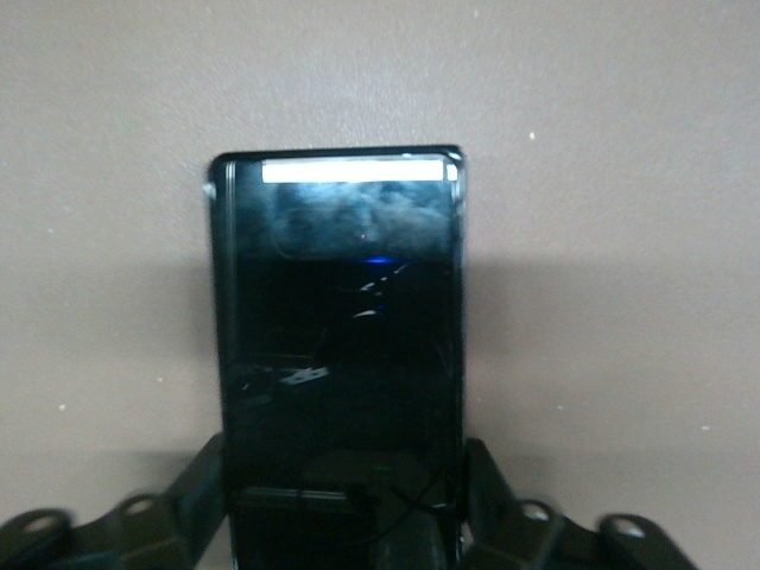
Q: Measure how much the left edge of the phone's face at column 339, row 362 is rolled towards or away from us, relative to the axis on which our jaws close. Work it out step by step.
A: Normal (right, down, forward): [-0.05, 0.11, -0.99]
Line between the fingertips: [1.00, -0.01, 0.00]
Result: away from us by 3°
